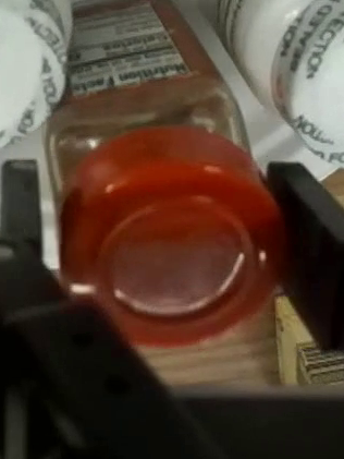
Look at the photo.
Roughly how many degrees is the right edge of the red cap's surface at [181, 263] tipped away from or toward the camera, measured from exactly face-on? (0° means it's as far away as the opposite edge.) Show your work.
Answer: Normal (right, down, forward): x=0.21, y=0.44, z=-0.87
Result: 14 degrees away
